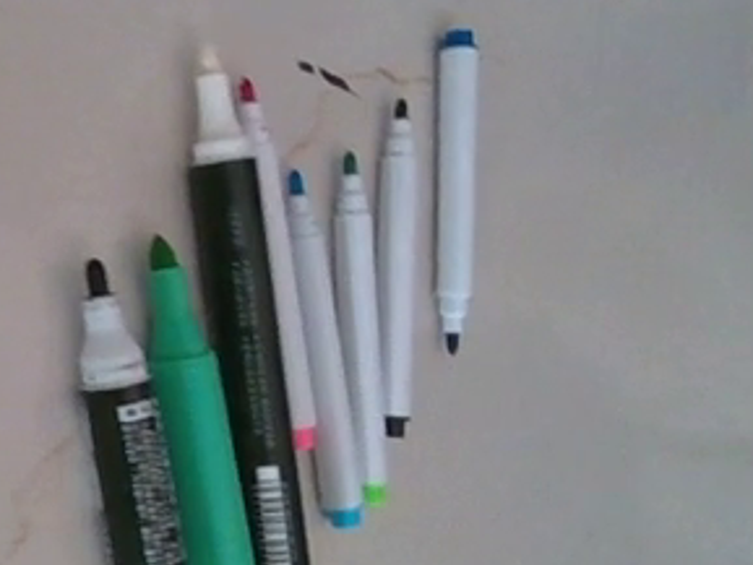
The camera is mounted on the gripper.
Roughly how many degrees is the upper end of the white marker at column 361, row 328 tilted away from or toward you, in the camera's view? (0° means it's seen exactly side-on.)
Toward me by 2°.

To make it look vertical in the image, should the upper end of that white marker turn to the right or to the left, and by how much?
Turn it to the right by 5°.

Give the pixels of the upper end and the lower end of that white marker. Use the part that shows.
column 345, row 152 and column 376, row 506

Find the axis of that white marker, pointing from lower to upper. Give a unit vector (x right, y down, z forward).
(-0.09, -1.00, 0.00)

